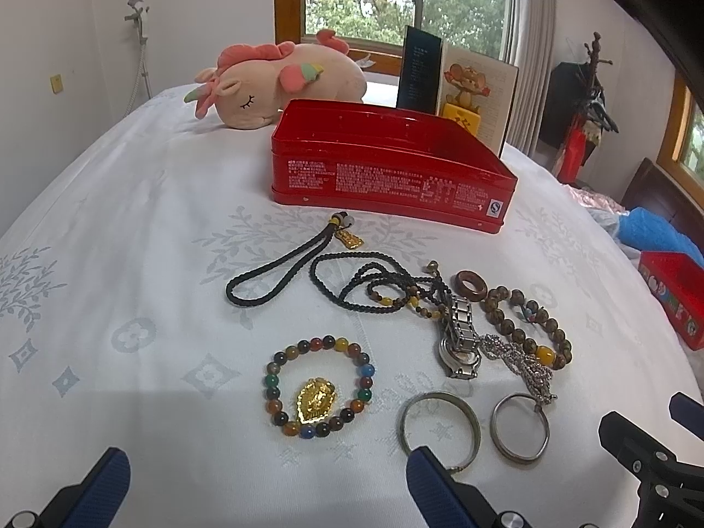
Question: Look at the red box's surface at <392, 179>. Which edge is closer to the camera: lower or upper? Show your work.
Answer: Normal (right, down, forward): x=0.04, y=0.60, z=-0.80
Result: Upper.

